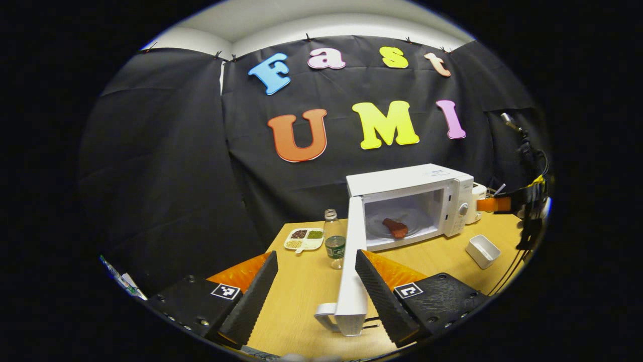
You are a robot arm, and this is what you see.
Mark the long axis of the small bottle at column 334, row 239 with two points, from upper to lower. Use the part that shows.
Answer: column 330, row 208 and column 338, row 269
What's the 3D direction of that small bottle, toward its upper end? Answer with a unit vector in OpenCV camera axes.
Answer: [-0.12, -0.99, -0.06]
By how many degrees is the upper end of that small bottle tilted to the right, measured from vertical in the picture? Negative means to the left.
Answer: -7
